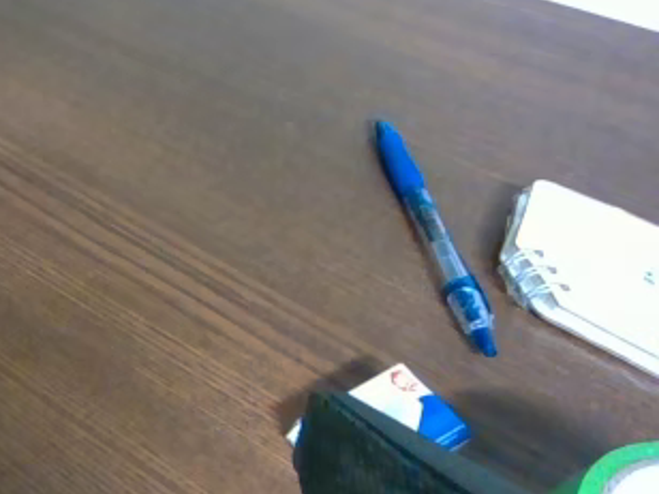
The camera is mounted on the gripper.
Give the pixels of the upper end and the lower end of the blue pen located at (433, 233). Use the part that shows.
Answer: (377, 122) and (494, 355)
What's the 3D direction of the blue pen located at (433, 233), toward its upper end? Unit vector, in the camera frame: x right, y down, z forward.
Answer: (-0.22, -0.76, 0.61)
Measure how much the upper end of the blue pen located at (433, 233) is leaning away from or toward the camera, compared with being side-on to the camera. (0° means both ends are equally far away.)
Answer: 38 deg away
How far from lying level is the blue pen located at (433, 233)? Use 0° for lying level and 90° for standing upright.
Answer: 1 deg
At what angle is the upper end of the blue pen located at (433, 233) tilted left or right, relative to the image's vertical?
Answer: 27 deg left
